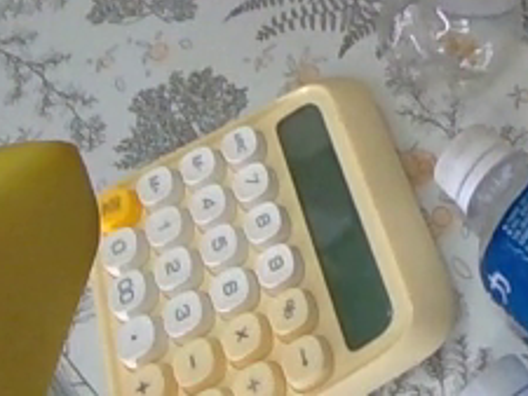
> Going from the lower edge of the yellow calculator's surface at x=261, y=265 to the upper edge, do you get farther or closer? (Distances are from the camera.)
farther
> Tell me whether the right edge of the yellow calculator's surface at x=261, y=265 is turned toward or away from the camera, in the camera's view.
toward
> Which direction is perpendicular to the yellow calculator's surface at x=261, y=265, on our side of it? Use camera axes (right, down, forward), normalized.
x=-0.31, y=-0.37, z=-0.88
